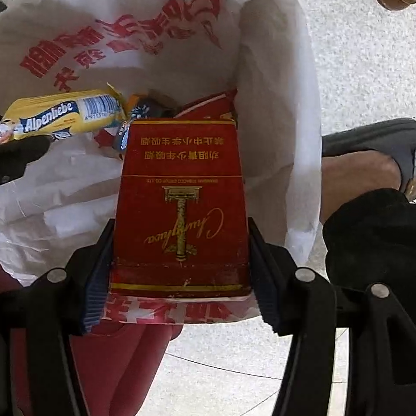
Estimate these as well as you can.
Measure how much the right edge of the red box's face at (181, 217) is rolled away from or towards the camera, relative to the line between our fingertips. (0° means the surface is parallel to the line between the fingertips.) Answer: Towards by 1 degree
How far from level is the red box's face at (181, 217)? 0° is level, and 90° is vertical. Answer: 46 degrees
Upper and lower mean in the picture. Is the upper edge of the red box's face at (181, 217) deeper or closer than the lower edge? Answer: Deeper
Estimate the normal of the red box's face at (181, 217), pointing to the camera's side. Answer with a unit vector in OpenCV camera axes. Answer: [0.07, -0.39, -0.92]
